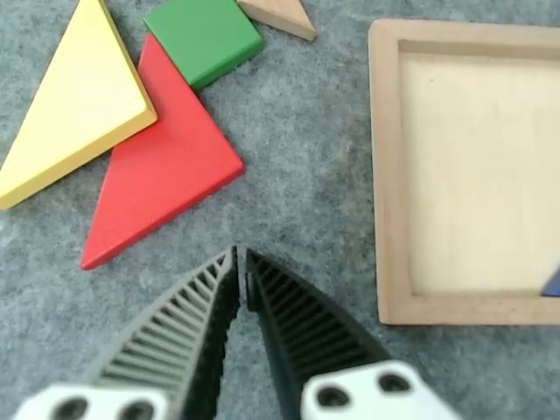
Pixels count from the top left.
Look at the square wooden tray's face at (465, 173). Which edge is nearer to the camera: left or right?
The left edge.
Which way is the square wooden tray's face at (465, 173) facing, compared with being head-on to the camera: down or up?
Up.
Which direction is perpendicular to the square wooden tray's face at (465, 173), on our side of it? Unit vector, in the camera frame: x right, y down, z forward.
(0.08, -0.20, -0.98)
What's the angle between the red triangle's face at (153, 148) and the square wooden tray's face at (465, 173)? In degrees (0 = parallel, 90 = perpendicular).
4 degrees.
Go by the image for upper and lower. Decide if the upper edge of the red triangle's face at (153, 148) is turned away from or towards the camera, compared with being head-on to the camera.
Away from the camera.
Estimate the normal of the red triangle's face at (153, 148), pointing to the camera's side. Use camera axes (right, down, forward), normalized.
(0.01, -0.22, -0.98)
